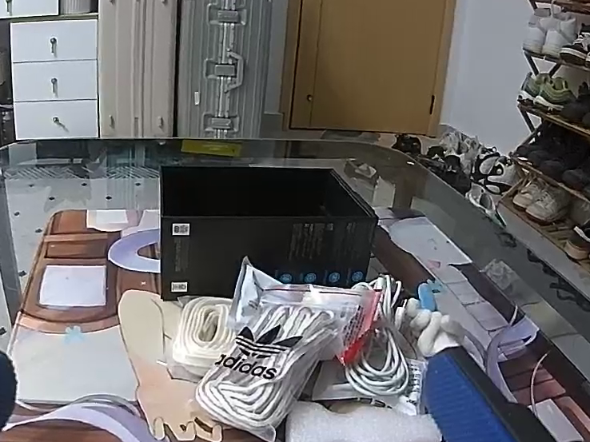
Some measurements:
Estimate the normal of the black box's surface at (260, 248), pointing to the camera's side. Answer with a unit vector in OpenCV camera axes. (0.22, 0.44, -0.87)
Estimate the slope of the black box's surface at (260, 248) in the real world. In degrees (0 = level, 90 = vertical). 89 degrees.
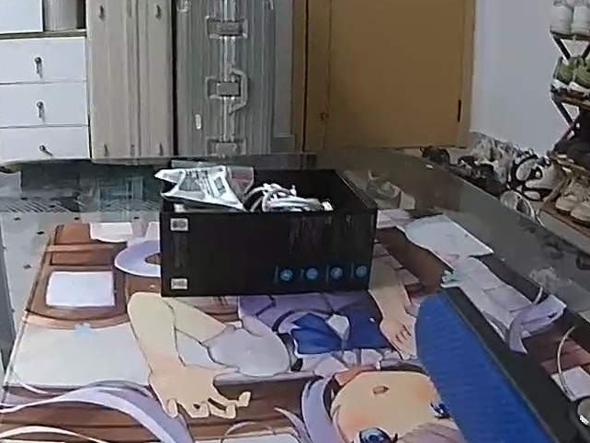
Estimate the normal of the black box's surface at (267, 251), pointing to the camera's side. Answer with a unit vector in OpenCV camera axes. (0.21, 0.37, -0.91)
